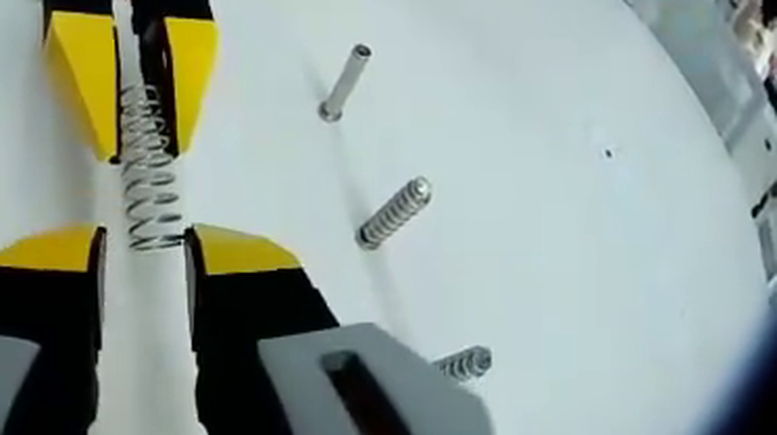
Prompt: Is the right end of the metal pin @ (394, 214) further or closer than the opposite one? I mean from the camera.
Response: closer

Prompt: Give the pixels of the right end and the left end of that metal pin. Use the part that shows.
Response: (427, 182) and (360, 244)

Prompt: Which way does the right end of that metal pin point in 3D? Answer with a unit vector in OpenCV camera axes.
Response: (0.51, -0.44, -0.74)

